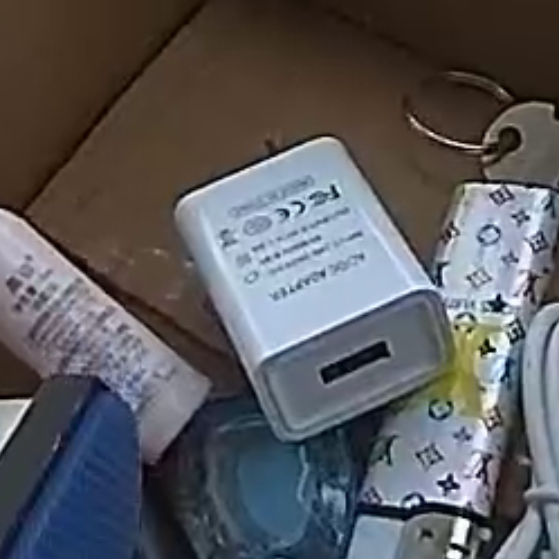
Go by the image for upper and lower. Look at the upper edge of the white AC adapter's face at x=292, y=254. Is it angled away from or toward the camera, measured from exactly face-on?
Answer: Away.
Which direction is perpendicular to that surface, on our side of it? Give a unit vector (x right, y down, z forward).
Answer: [-0.22, -0.68, -0.70]
